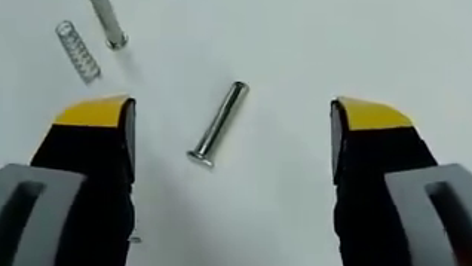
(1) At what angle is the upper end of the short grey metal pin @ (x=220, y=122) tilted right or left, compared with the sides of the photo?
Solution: 29° right
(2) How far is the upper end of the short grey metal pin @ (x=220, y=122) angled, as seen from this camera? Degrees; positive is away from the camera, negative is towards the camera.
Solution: 21
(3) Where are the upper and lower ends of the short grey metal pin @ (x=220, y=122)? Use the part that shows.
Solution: (x=242, y=82) and (x=198, y=162)
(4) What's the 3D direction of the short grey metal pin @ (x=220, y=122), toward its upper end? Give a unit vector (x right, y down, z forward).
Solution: (0.41, -0.85, 0.34)
